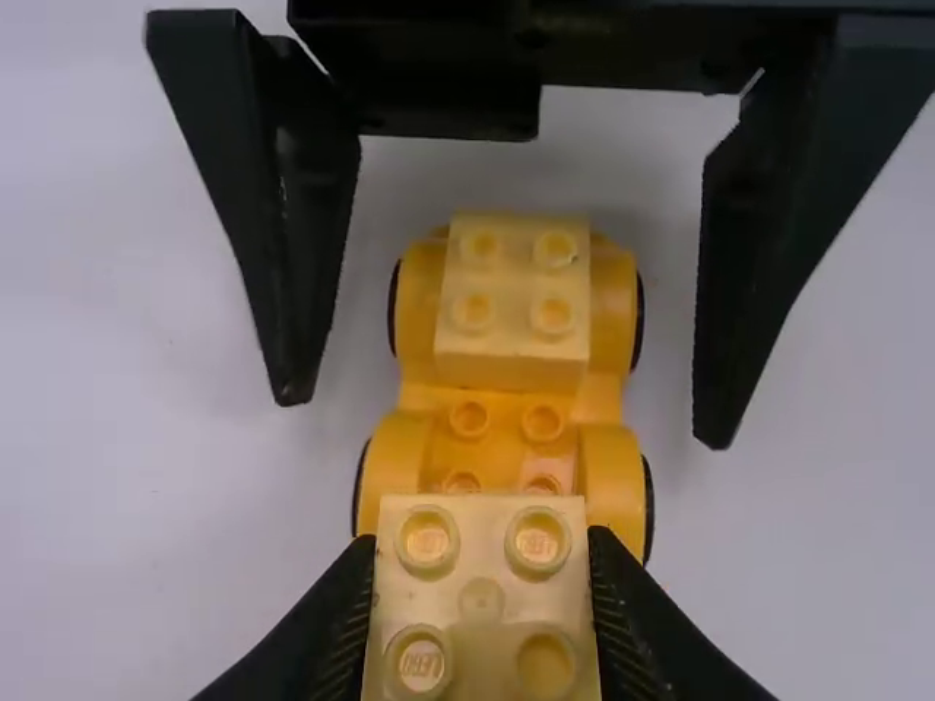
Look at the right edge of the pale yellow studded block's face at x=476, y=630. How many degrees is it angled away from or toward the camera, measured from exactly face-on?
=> 2° toward.
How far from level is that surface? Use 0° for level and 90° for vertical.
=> 5°.
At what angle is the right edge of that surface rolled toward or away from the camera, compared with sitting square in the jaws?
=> 1° toward.
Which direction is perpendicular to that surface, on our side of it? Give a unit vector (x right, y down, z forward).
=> x=-0.05, y=-0.38, z=-0.92
